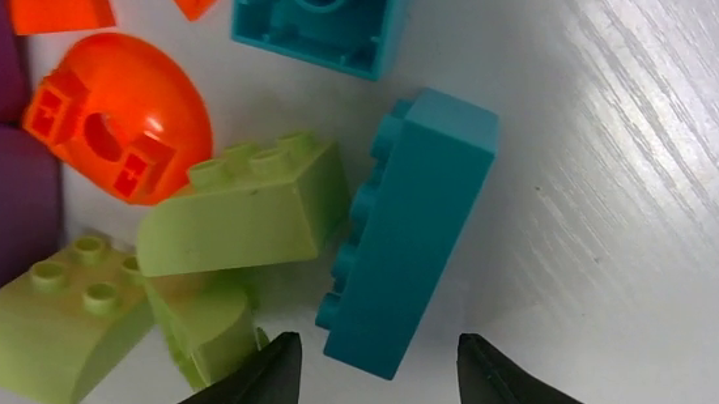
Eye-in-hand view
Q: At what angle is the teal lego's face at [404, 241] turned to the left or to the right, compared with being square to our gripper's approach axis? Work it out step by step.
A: Normal (right, down, forward): [-0.24, 0.36, -0.90]
Fingers: [0.03, -0.67, 0.75]
Result: 13 degrees left
